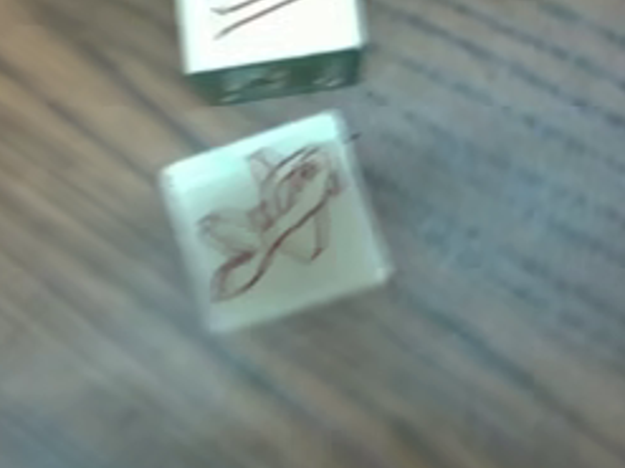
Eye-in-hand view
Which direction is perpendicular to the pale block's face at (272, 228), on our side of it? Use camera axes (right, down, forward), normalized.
x=-0.01, y=-0.03, z=-1.00

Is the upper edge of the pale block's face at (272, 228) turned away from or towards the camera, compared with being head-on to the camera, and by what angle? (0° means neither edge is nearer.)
2° away

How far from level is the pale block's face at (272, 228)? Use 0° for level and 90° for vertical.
0°

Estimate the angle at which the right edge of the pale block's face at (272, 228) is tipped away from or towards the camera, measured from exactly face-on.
3° towards

